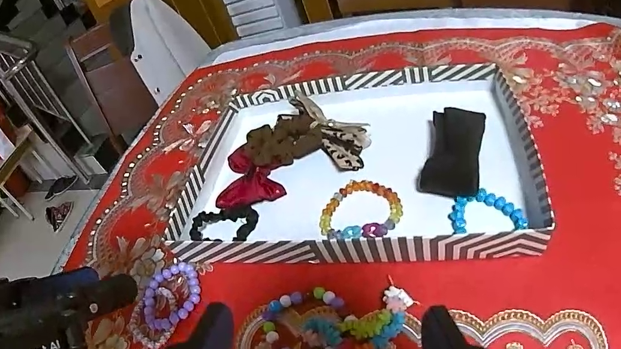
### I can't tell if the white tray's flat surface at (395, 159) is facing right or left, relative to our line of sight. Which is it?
left

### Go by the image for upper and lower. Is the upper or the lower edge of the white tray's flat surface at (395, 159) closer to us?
the lower edge

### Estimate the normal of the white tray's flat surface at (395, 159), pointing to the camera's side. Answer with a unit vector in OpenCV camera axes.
(-0.29, -0.69, -0.67)

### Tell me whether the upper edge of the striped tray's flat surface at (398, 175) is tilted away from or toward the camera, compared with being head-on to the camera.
away from the camera

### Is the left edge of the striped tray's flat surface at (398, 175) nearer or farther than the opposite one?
farther

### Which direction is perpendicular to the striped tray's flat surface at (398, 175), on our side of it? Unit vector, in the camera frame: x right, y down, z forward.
(-0.29, -0.69, -0.67)

